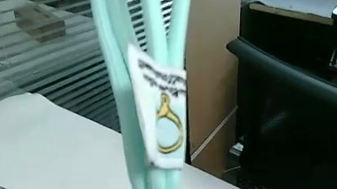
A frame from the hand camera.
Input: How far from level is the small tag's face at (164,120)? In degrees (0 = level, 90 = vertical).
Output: 64°.
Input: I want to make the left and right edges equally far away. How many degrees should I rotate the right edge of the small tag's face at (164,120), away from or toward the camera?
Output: Turn it toward the camera by 36°.
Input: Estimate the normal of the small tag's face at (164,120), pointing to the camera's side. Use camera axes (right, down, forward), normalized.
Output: x=0.60, y=-0.02, z=-0.80
